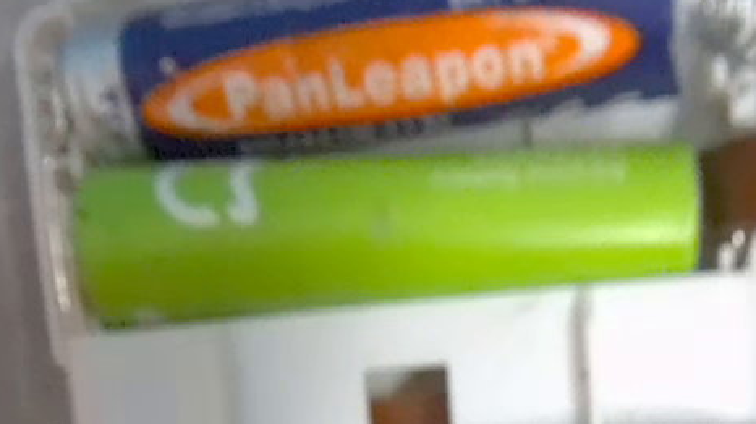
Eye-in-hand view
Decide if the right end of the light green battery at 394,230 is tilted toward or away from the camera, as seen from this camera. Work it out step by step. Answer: Ends: right 700,206; left 76,254
Axis, left to right (right, down, forward): (0.98, -0.09, -0.17)
Result: toward the camera
